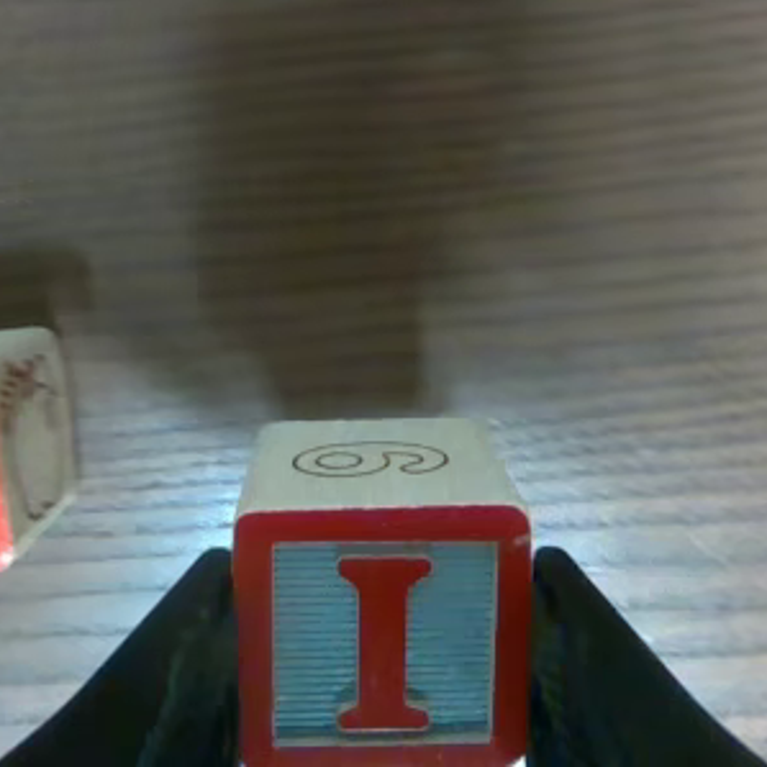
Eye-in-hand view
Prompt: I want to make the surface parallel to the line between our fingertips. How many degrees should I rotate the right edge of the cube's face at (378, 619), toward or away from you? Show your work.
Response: Normal (right, down, forward): (0.01, 0.18, -0.98)
Line between the fingertips: (1.00, 0.01, 0.02)
Result: 0°.

